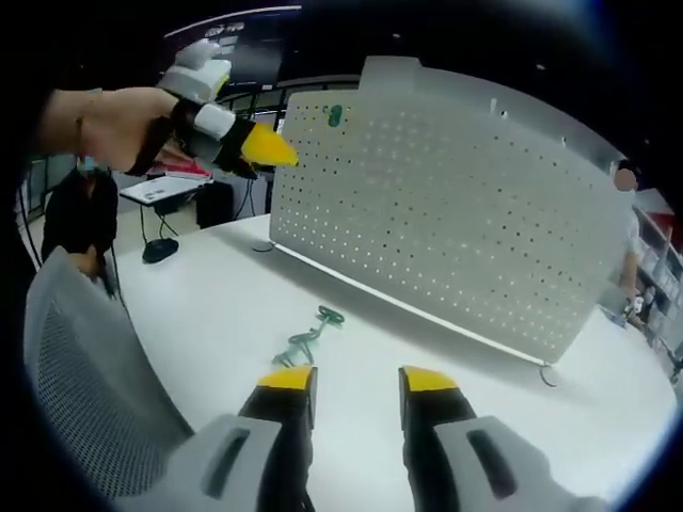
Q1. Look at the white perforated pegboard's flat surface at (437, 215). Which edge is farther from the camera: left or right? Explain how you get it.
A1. Normal (right, down, forward): x=-0.52, y=0.27, z=-0.81
Result: Left

